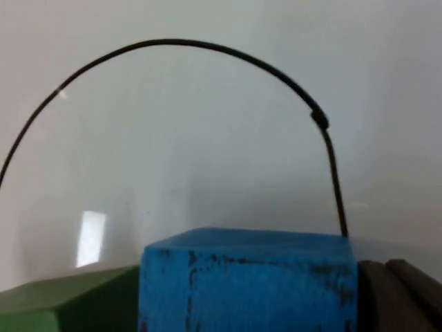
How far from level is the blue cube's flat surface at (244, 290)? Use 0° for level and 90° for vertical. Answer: 4 degrees
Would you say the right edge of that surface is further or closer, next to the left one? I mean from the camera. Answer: closer
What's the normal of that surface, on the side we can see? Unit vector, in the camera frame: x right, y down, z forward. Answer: x=-0.24, y=-0.13, z=-0.96
